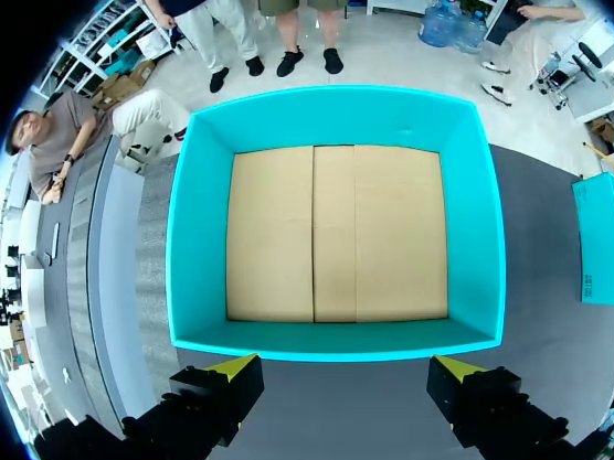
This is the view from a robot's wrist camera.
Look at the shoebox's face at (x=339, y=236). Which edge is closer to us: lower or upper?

Lower.

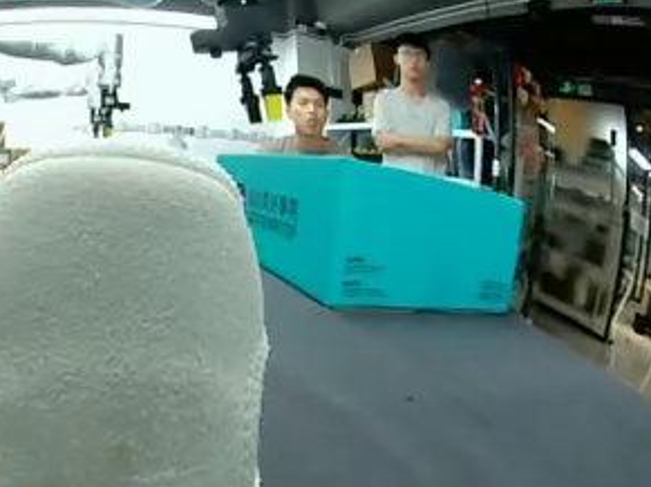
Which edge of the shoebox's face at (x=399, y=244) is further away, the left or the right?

Right.

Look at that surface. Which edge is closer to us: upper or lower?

Upper.

